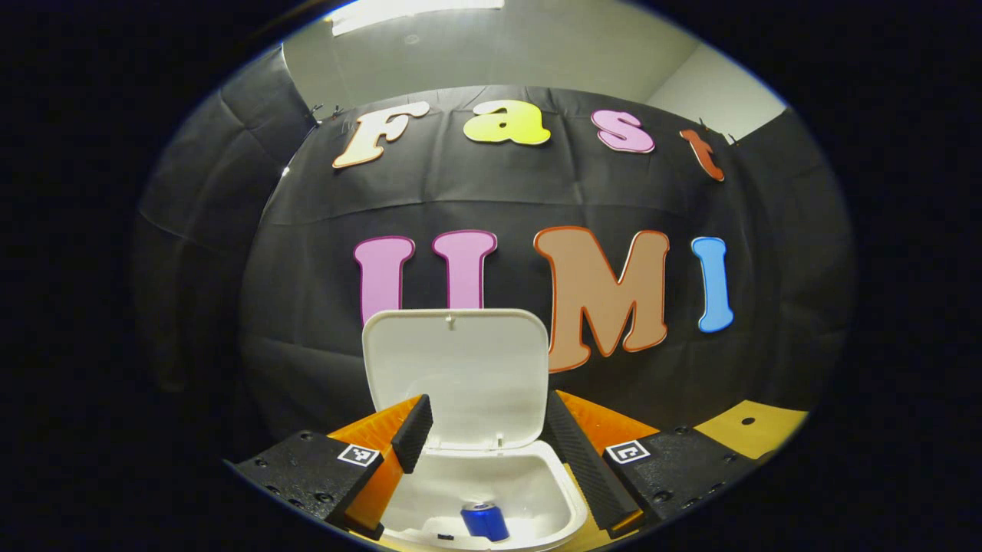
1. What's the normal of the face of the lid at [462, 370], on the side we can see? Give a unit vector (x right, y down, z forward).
(0.06, 0.02, -1.00)
